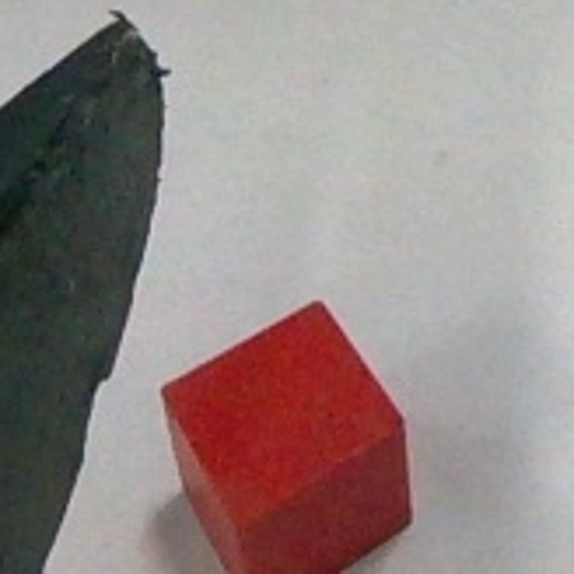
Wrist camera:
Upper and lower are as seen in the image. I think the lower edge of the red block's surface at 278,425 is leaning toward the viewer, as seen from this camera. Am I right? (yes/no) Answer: yes
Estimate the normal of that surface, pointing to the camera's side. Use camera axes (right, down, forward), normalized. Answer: x=-0.07, y=-0.62, z=-0.78
